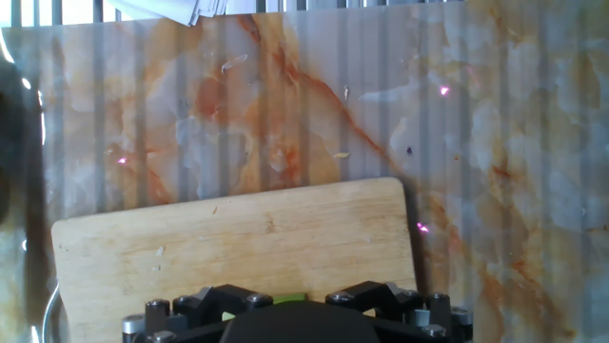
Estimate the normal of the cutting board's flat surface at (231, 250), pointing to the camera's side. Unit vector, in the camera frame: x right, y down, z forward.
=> (0.01, 0.01, -1.00)
